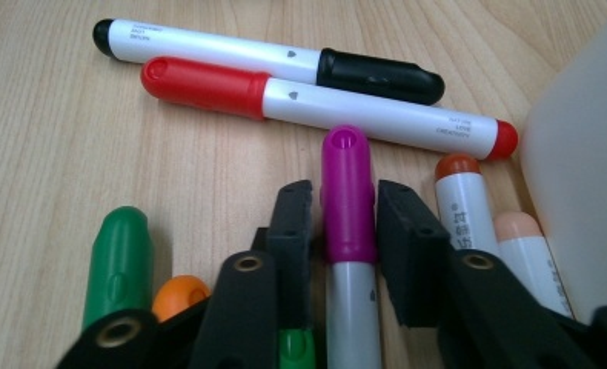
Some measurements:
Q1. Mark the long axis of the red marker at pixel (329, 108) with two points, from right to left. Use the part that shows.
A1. (516, 146) and (142, 72)

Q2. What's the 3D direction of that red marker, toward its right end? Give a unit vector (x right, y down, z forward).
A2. [0.98, 0.20, -0.06]

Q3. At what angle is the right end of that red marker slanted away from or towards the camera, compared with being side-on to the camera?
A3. 2° towards.

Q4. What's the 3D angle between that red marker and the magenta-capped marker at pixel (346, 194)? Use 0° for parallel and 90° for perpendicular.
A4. 78°.

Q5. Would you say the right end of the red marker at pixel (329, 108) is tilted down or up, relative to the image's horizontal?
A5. Down.

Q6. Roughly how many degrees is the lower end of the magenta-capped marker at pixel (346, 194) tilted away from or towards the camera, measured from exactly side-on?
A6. 20° towards.

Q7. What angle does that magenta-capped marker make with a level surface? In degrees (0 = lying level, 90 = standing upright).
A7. 2°.

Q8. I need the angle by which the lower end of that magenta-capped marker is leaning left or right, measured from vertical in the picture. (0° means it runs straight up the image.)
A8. 3° right.

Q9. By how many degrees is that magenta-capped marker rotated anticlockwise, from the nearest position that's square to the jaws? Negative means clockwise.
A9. 1

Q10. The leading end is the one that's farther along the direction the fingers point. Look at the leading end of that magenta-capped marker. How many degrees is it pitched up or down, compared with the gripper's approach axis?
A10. 51° up.

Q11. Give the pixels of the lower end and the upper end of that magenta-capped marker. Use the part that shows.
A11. (350, 263) and (343, 125)

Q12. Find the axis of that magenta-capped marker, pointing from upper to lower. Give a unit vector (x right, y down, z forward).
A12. [0.00, 0.93, -0.36]

